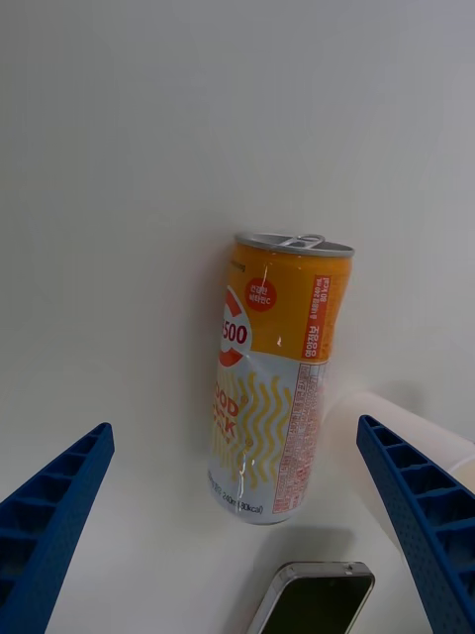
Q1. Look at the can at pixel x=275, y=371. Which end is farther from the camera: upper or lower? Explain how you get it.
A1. Ends: upper x=295, y=232; lower x=254, y=523
Axis, lower to upper (right, down, forward): (0.10, -0.95, -0.29)
Result: Lower

